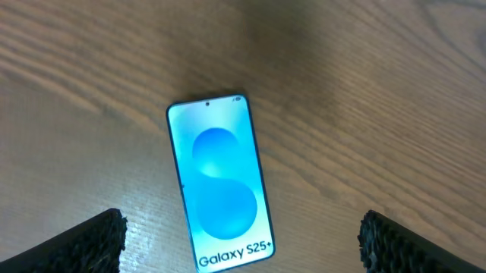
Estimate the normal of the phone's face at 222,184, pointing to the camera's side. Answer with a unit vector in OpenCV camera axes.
[0.17, -0.02, -0.98]
